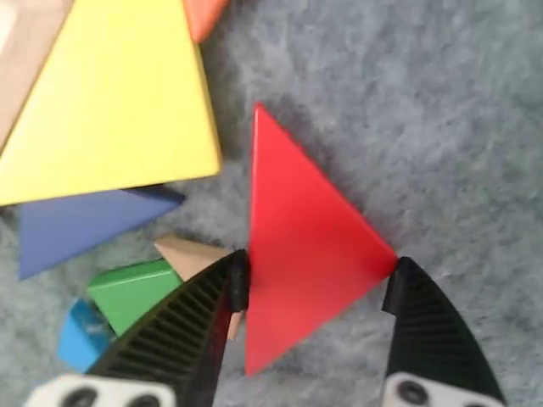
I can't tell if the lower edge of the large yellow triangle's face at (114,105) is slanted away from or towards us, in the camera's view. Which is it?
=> away
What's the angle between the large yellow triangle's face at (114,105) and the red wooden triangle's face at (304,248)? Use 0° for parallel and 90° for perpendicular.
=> 5°
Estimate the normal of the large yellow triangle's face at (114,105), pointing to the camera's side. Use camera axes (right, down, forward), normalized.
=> x=-0.06, y=0.44, z=-0.90
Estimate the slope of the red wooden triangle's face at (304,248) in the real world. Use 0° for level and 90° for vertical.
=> 4°
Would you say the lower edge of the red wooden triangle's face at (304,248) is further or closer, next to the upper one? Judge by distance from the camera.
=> further
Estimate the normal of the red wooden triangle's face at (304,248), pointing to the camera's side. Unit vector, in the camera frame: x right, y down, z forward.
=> x=0.01, y=0.48, z=-0.88
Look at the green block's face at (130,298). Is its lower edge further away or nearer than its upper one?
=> further away
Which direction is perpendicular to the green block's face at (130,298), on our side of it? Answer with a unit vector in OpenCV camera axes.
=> x=-0.04, y=0.49, z=-0.87
